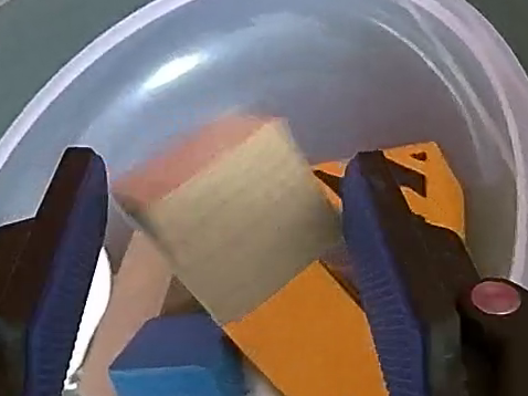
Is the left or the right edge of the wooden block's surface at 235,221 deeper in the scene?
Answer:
Right
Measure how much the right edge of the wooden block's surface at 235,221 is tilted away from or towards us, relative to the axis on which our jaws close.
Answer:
20° away
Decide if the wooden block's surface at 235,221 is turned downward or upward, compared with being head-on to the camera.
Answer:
Down
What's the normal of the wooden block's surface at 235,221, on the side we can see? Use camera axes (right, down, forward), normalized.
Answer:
[0.40, 0.30, -0.87]
